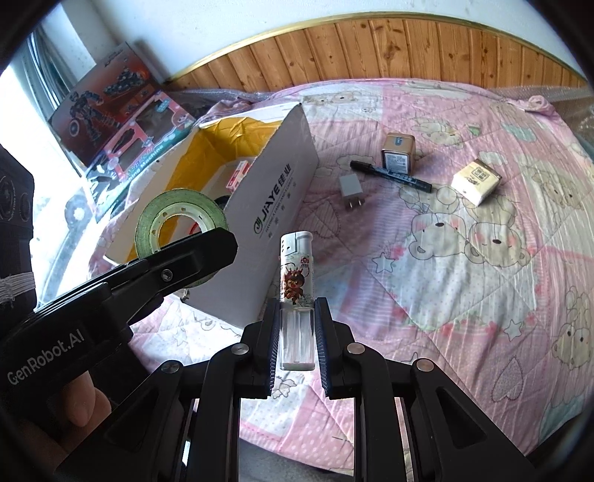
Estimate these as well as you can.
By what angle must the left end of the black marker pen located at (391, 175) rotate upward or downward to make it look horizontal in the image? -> turn it 17 degrees downward
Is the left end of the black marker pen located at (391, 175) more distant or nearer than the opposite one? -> more distant
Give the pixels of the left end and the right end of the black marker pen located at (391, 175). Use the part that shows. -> (349, 163) and (431, 189)
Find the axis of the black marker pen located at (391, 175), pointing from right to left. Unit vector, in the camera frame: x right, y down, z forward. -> [-0.76, -0.37, 0.53]
